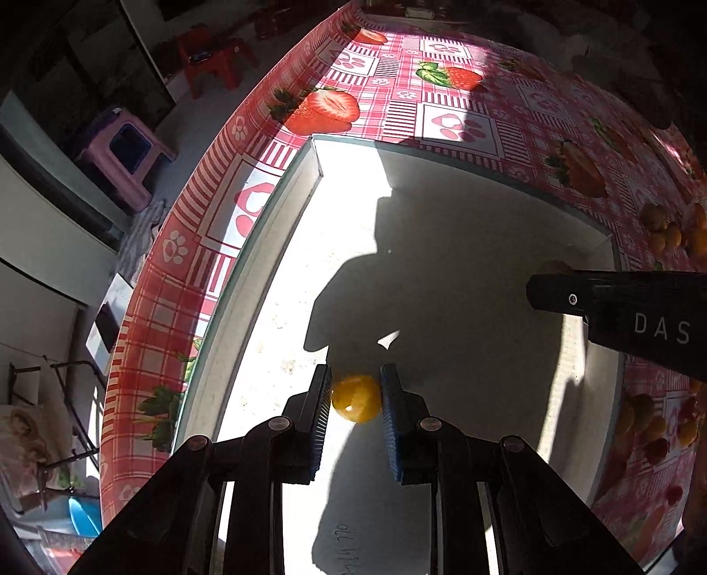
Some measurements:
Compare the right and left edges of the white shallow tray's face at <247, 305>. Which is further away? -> right
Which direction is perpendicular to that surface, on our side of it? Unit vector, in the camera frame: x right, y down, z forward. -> [0.95, 0.27, -0.17]
